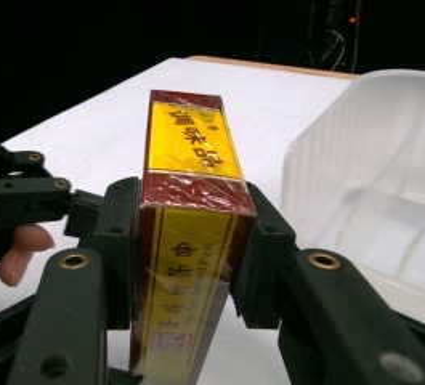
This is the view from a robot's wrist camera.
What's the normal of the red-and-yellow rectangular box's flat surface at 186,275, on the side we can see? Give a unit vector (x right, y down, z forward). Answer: [0.22, 0.55, -0.80]
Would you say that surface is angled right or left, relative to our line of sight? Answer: right
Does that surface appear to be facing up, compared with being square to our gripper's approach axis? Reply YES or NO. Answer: NO
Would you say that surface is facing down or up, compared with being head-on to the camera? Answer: down
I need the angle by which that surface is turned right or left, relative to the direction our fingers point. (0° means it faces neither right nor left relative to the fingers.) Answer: right by 4 degrees
